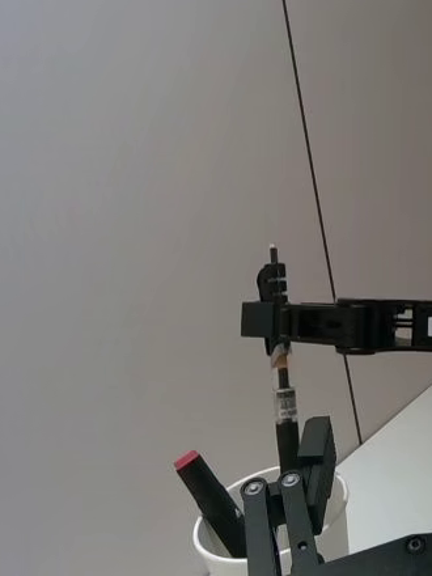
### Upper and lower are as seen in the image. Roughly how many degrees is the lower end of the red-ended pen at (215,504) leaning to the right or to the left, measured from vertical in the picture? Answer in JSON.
{"direction": "right", "degrees": 31}

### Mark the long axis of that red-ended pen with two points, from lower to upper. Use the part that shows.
(246,555) and (184,454)

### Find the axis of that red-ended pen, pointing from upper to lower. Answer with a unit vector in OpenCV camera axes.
[0.49, 0.85, -0.20]

